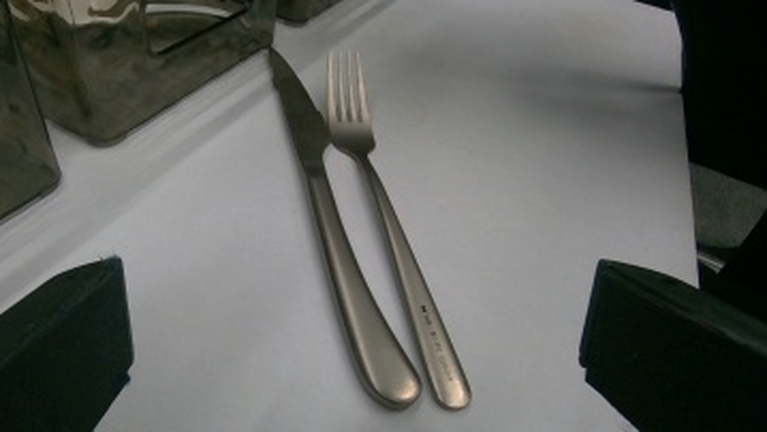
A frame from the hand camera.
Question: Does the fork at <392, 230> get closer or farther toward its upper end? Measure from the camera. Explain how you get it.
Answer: Ends: upper <324, 57>; lower <462, 408>
Axis, lower to upper (right, down, forward): [-0.28, -0.72, 0.63]
Result: Farther

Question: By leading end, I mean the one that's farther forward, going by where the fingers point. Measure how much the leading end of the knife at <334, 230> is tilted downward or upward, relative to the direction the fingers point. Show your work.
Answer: Ends: upper <279, 46>; lower <389, 412>
Axis, lower to upper (right, down, forward): [-0.28, -0.70, 0.65]
Fingers: [-0.14, -0.24, 0.96]
Result: Up by 32 degrees

